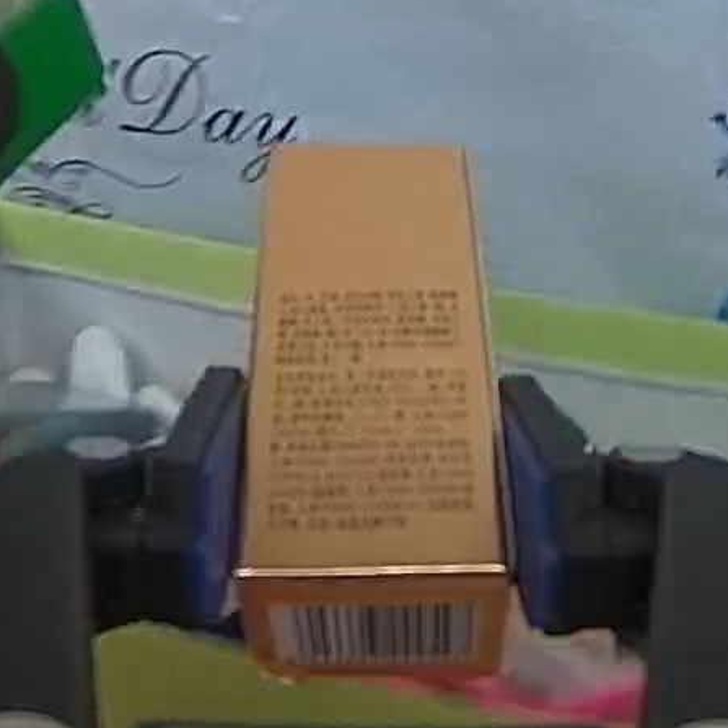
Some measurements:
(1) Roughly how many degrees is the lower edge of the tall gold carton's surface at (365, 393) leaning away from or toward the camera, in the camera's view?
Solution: 42° toward the camera
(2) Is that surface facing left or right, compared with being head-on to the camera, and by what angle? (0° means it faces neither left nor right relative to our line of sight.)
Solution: 5° left
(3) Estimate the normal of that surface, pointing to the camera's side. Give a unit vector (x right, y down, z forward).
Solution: [-0.06, -0.69, -0.72]
